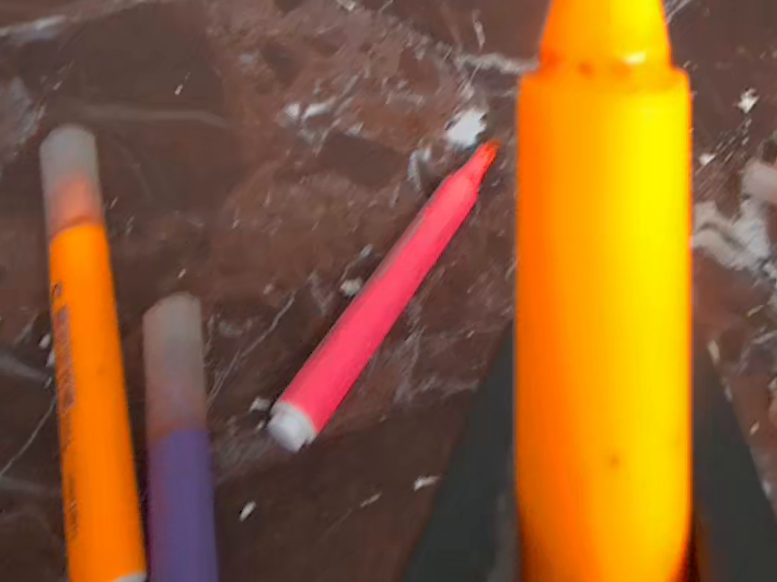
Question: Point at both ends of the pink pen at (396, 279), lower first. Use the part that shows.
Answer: (279, 443) and (492, 144)

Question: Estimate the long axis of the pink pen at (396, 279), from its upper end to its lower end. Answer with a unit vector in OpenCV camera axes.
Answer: [-0.56, 0.72, -0.42]

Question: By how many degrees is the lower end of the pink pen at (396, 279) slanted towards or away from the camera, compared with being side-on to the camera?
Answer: towards the camera by 27 degrees

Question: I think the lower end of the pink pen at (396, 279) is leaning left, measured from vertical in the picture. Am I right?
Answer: yep

